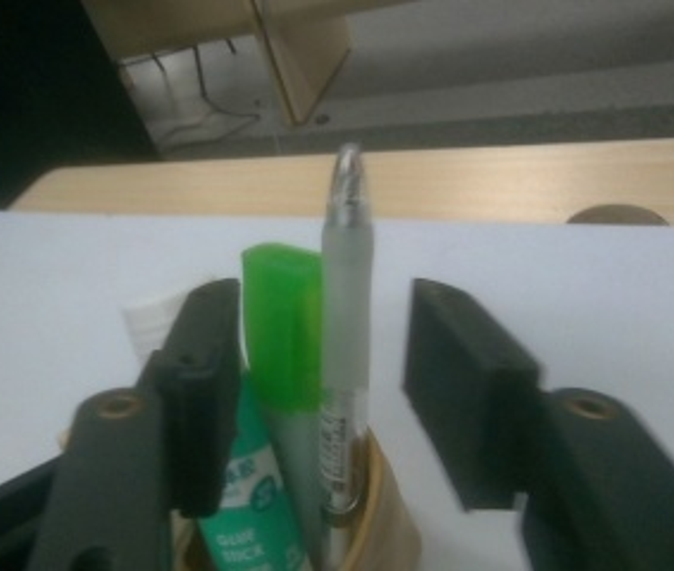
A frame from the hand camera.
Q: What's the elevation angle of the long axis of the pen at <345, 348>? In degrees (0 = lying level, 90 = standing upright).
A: 61°
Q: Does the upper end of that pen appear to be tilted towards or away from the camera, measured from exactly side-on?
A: towards
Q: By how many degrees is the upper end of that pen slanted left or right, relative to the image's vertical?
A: right by 1°
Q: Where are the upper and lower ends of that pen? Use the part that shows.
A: <347, 146> and <341, 568>
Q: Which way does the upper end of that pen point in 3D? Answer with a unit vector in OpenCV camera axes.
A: [0.01, -0.94, -0.35]
